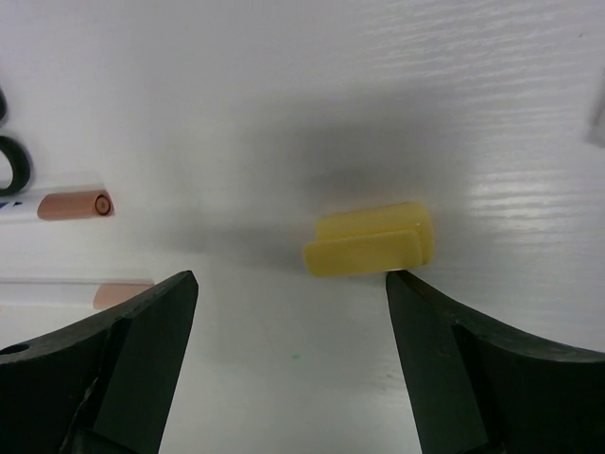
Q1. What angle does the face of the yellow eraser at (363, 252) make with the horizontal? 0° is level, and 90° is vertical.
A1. 2°.

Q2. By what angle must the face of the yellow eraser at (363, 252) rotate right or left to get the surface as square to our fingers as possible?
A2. Turn it right by 13°.

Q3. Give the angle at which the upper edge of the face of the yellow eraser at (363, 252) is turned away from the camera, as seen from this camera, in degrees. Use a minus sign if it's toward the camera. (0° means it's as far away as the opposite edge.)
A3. -28

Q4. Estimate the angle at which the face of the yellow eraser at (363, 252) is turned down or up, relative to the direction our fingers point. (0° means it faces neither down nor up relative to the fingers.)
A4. Up by 25°.

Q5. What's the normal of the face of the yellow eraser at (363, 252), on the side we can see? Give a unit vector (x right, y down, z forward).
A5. (-0.22, 0.41, -0.89)

